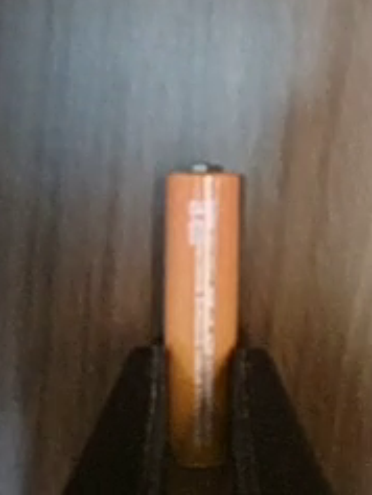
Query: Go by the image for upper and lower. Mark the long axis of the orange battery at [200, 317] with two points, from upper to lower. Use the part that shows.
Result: [200, 168] and [199, 466]
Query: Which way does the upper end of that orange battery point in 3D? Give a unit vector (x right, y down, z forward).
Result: [0.00, -1.00, -0.07]
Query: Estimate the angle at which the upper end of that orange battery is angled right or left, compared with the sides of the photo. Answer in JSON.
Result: {"direction": "none", "degrees": 0}
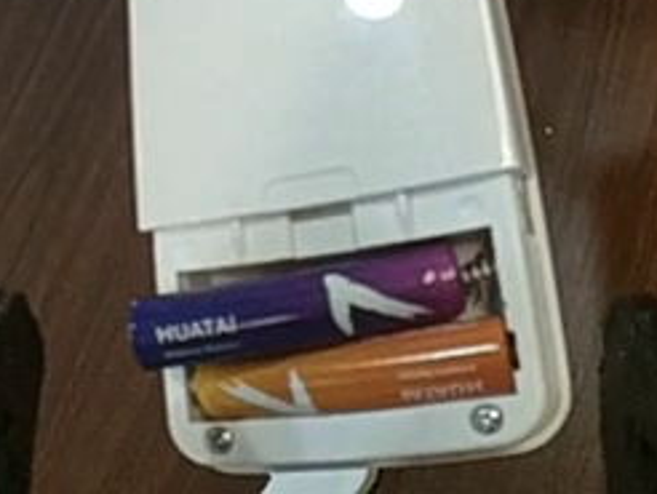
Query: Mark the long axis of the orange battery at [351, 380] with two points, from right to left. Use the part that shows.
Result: [510, 352] and [191, 397]
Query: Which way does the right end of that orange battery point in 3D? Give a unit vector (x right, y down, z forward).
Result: [0.90, -0.19, -0.40]
